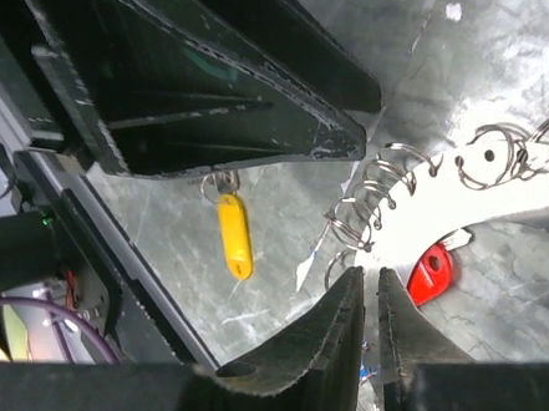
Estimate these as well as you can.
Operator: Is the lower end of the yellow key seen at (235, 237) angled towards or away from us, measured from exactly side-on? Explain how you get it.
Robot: Ends: lower (241, 280); upper (229, 193)
Axis, upper to lower (right, down, forward): x=0.11, y=0.97, z=0.20
Result: Away
